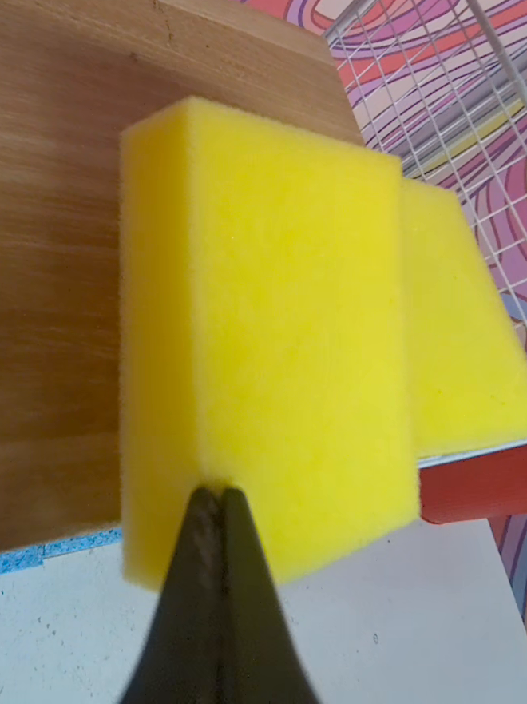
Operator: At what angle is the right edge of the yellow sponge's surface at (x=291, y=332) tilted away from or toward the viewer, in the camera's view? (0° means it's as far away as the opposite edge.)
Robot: 43° away
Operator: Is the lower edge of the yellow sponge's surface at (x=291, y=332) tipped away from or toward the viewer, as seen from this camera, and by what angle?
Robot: 0°
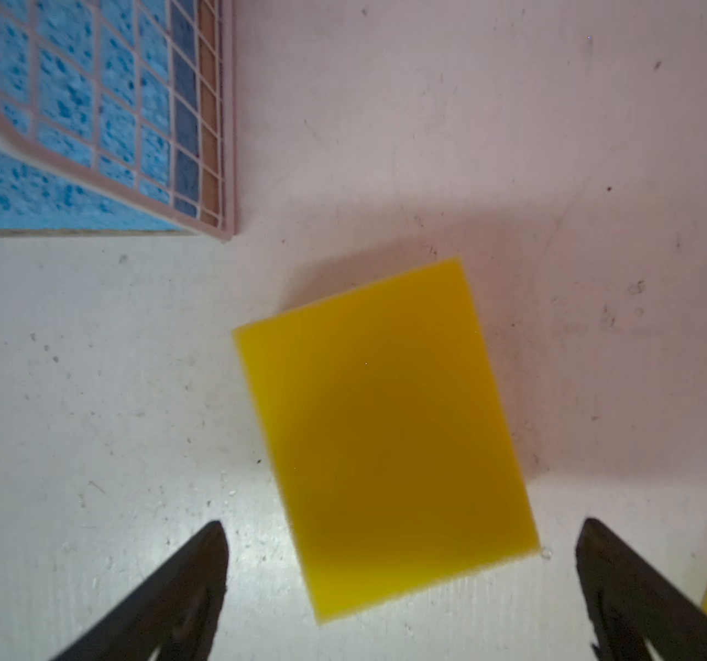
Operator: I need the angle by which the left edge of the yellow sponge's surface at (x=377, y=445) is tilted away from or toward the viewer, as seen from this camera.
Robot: 4° away
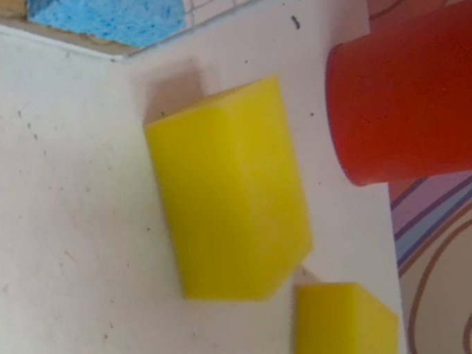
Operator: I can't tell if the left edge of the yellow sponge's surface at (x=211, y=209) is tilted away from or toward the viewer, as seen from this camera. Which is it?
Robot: Away
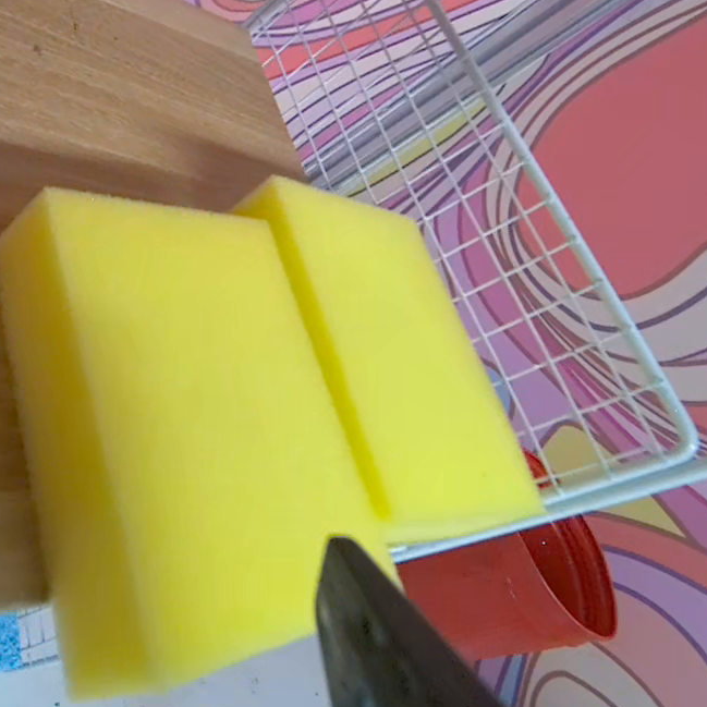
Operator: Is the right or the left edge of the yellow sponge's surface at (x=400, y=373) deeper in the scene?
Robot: Right
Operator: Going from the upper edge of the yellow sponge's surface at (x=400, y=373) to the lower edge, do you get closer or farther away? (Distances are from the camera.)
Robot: Closer
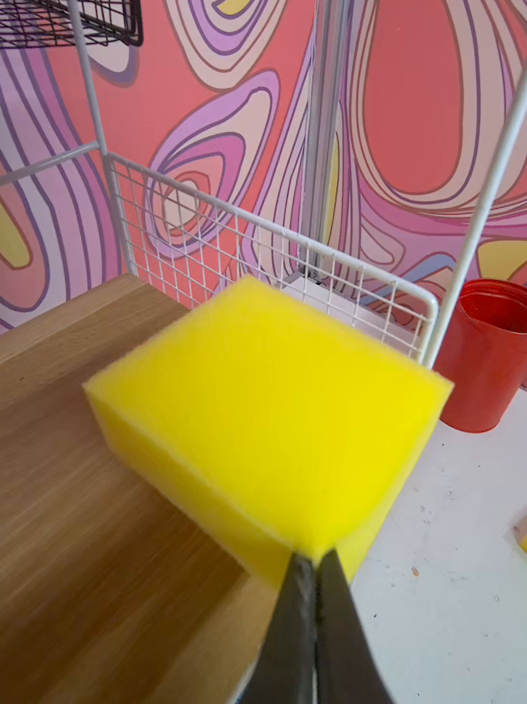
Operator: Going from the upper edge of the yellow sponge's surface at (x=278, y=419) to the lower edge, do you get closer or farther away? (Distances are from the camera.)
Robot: Closer
